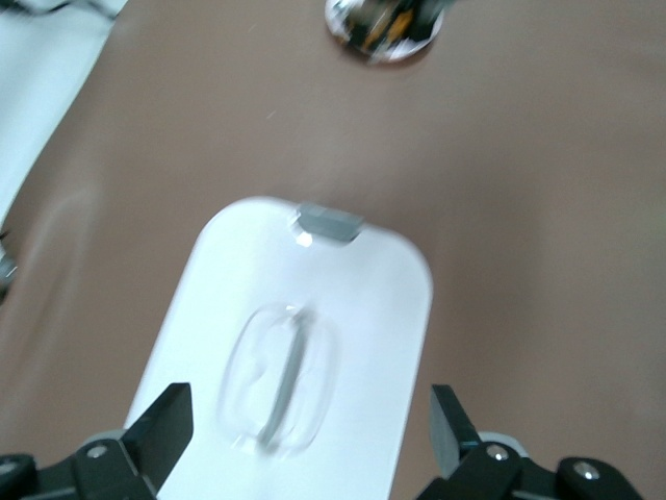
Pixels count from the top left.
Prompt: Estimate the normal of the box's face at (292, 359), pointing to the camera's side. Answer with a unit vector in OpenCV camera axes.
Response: x=0.04, y=-0.28, z=-0.96

